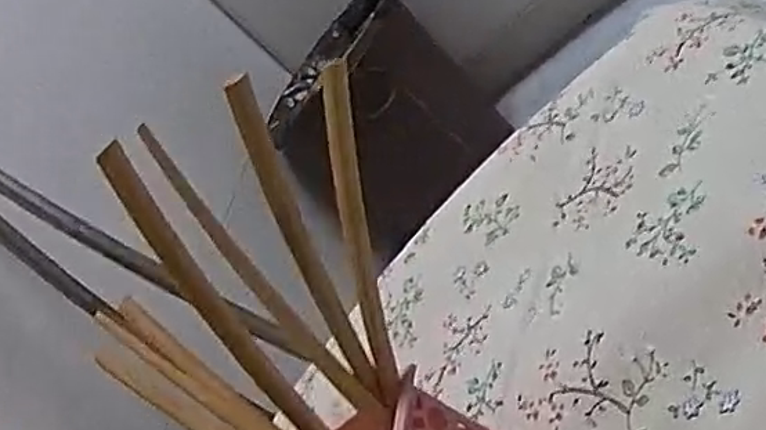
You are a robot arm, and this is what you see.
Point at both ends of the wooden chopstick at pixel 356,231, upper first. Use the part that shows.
334,59 and 394,400
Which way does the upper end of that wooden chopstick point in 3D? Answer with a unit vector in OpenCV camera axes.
[-0.20, -0.95, -0.25]
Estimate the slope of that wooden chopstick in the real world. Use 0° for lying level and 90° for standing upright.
48°.
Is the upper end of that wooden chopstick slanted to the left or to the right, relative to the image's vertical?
To the left.
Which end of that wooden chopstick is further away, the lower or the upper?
The lower end.
